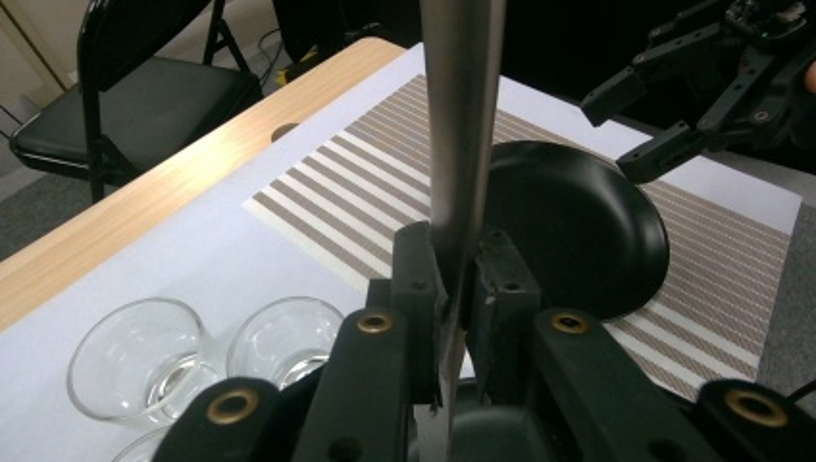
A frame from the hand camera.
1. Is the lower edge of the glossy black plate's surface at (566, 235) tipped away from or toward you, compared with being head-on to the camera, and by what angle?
toward by 37°
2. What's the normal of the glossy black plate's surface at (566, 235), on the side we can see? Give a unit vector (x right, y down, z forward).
[-0.02, -0.59, -0.81]
